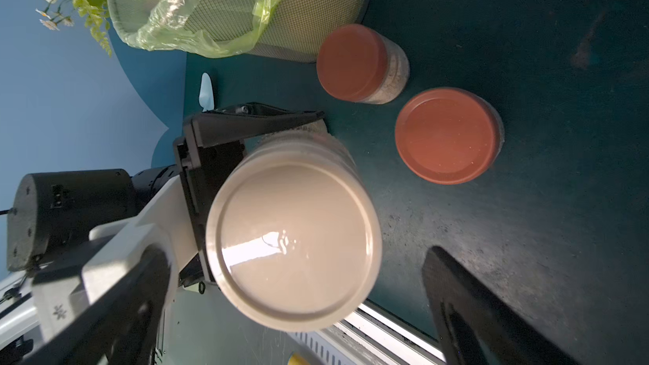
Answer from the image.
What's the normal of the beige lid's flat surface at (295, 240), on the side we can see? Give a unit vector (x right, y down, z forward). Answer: [-0.05, 0.28, -0.96]
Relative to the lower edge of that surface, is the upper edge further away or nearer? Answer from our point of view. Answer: nearer
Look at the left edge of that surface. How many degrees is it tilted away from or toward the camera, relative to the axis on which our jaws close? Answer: away by 10 deg
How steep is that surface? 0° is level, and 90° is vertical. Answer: 31 deg
